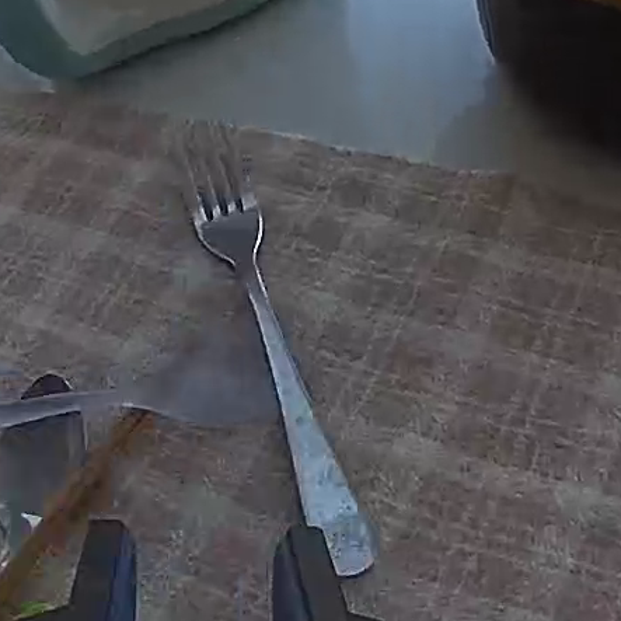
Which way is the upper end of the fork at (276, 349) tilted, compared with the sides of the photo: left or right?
Left.
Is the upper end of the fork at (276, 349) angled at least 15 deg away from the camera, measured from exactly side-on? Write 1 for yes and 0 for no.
1
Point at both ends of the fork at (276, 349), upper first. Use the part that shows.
(194, 125) and (354, 575)
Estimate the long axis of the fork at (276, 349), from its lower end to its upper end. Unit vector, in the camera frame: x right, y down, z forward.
x=-0.30, y=-0.74, z=0.61
